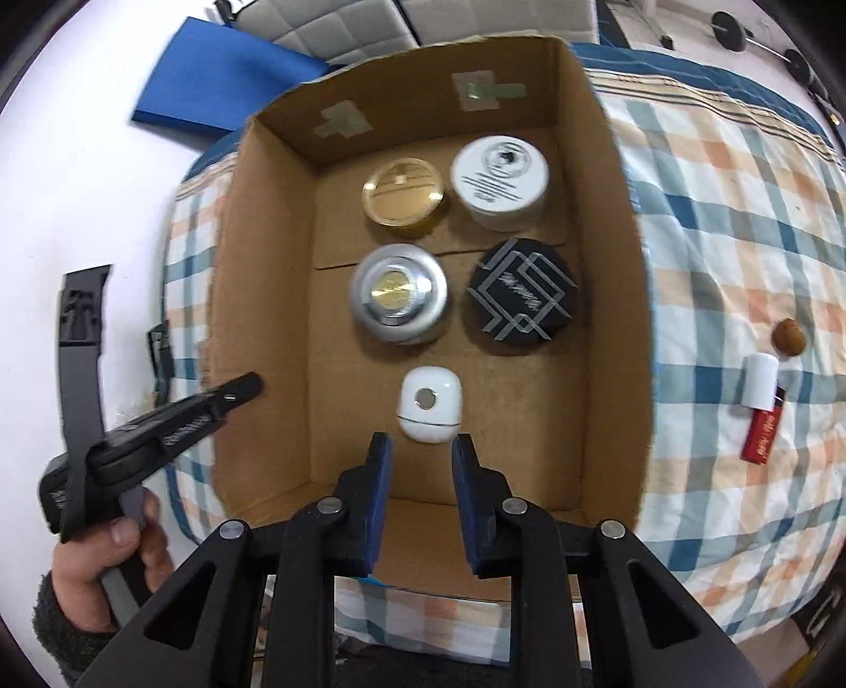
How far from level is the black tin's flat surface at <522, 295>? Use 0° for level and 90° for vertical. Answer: 6°.
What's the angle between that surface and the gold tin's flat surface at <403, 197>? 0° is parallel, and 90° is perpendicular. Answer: 6°.
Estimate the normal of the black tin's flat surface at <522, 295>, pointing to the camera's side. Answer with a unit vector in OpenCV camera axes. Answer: x=-0.40, y=0.02, z=-0.92
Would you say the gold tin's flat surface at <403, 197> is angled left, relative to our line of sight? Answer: Yes.
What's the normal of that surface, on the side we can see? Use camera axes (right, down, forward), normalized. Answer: x=-0.31, y=-0.02, z=-0.95
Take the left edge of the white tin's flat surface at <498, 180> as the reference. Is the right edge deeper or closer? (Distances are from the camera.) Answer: Closer.
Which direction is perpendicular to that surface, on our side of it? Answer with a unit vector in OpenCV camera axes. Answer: x=-0.35, y=-0.05, z=-0.94
